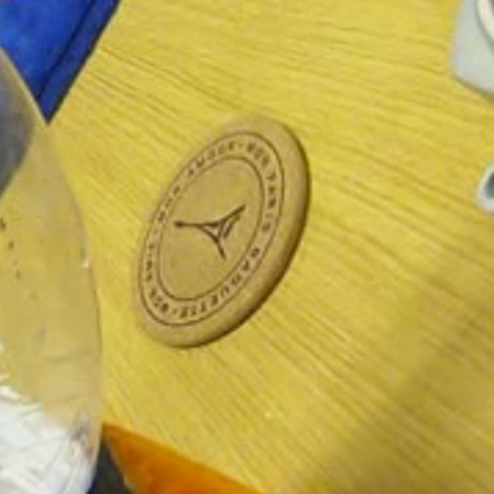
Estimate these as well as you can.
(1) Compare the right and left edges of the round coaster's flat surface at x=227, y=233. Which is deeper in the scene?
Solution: Left
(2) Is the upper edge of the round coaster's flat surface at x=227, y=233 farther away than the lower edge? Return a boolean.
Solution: True
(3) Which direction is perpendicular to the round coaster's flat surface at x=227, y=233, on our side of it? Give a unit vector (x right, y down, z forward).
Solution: [-0.75, -0.34, -0.57]
